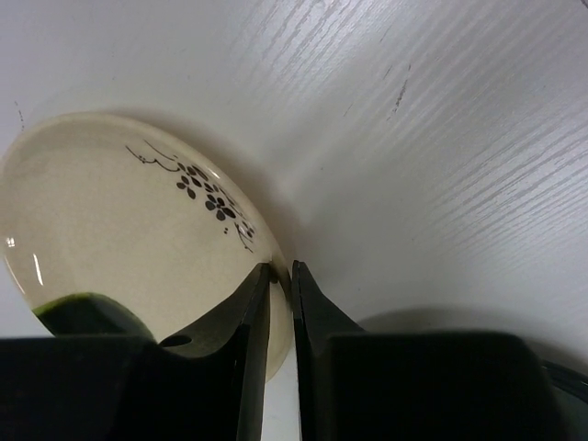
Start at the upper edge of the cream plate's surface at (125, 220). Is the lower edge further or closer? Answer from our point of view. further
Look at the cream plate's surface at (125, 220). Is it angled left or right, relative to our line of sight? left
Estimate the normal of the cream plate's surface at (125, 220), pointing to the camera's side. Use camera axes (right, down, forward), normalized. [-0.24, 0.46, -0.86]
